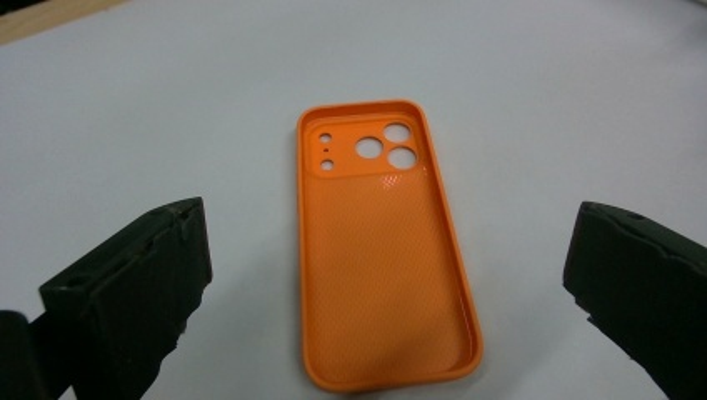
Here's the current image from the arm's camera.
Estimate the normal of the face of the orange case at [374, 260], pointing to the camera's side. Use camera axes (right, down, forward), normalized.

(-0.02, -0.52, -0.86)

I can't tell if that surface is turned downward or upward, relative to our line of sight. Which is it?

up

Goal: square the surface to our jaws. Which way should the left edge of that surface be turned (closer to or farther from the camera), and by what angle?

turn it closer to the camera by 1 deg

